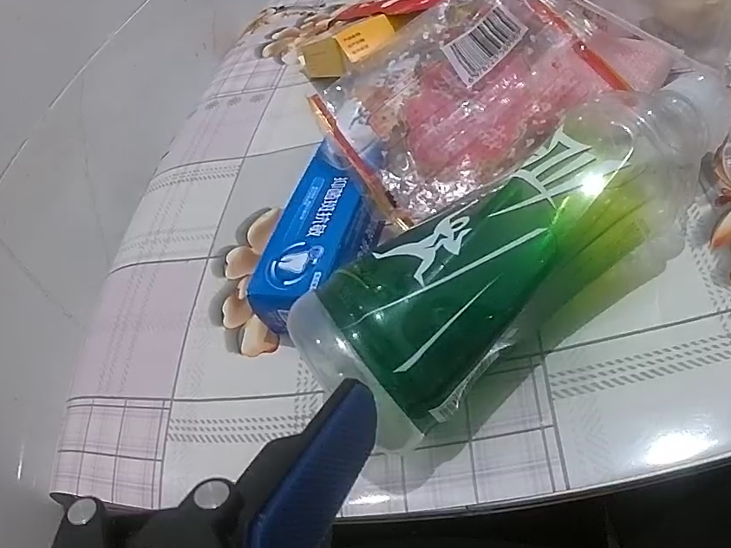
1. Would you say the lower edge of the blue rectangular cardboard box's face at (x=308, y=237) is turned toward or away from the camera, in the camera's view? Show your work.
Normal (right, down, forward): [-0.34, -0.61, -0.71]
Result: Toward
